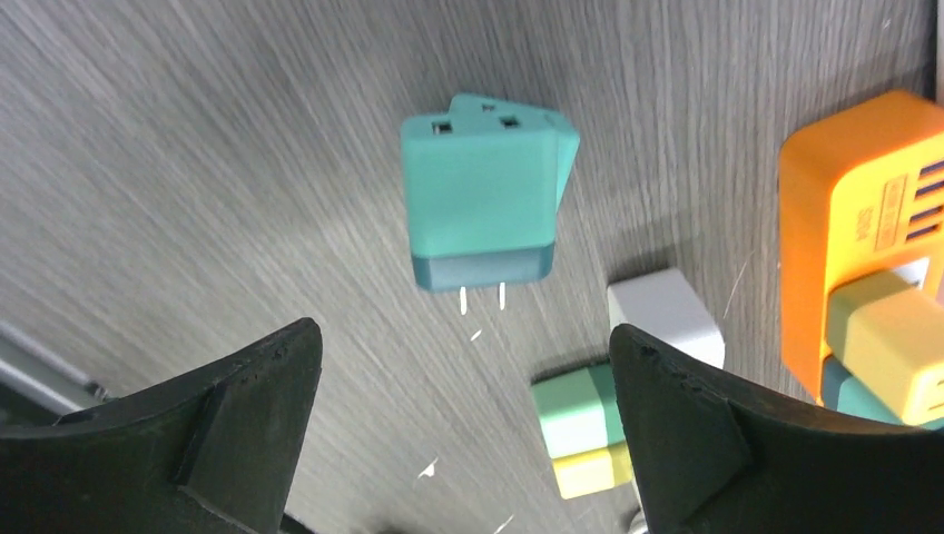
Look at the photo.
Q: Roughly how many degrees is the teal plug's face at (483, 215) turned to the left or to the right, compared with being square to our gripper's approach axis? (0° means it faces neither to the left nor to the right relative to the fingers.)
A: right by 7 degrees
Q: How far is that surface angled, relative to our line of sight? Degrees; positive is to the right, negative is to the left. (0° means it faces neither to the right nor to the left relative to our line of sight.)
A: 9
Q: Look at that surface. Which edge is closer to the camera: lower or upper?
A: upper
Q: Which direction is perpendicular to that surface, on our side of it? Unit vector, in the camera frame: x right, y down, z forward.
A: [0.12, 0.47, -0.87]
